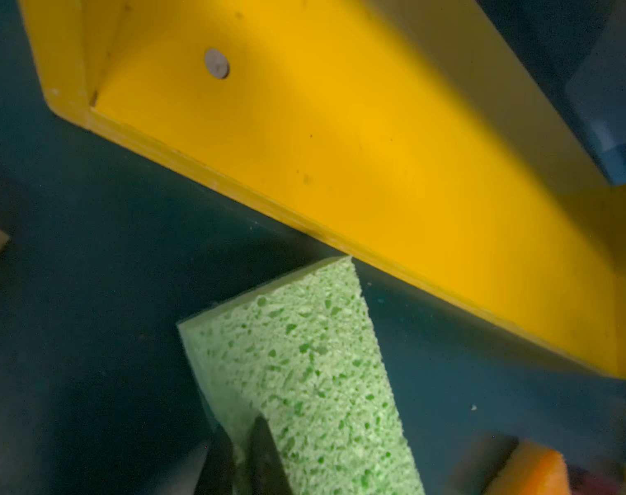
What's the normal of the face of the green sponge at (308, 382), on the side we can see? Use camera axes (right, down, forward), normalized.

(0.58, -0.18, -0.79)

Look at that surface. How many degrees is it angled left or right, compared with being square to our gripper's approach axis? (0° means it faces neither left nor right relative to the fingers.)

24° right.

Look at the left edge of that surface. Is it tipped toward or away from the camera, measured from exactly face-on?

Toward.

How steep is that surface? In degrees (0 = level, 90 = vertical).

6°.

